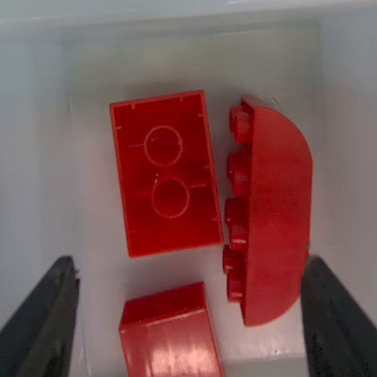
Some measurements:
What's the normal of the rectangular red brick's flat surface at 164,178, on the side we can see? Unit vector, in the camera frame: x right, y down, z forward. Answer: (-0.03, 0.31, -0.95)
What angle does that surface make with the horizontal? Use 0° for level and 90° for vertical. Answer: 2 deg
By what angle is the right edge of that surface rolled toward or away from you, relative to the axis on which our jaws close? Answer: 3 deg toward me
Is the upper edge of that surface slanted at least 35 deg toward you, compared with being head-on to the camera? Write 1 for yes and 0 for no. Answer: 0
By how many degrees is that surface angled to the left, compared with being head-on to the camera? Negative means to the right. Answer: 5
